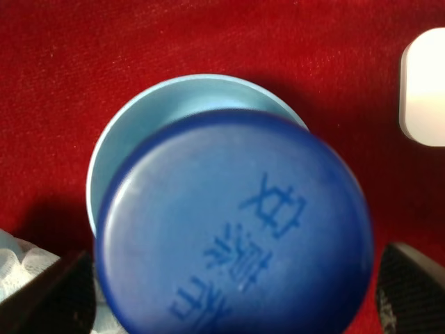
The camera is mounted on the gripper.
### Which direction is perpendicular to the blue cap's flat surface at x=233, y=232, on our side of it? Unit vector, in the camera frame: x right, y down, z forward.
[-0.01, 0.12, -0.99]

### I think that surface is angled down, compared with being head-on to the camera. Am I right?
yes

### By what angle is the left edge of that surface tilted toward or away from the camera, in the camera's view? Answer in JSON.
{"direction": "toward", "degrees": 1}

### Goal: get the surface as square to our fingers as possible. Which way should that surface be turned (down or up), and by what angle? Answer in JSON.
{"turn": "down", "degrees": 16}

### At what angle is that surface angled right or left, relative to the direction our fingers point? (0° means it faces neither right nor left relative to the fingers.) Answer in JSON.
{"direction": "none", "degrees": 0}

